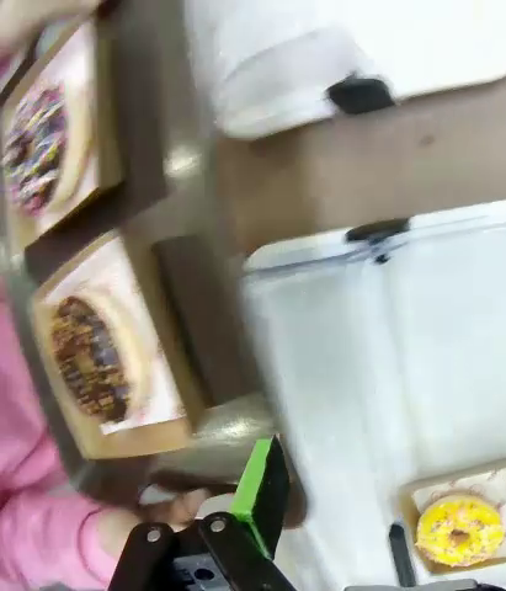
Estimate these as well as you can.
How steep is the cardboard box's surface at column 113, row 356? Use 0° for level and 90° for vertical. 2°
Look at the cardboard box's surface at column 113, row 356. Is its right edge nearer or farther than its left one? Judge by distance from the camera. Nearer
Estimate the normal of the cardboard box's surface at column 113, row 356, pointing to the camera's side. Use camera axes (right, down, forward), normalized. [-0.49, 0.20, -0.85]
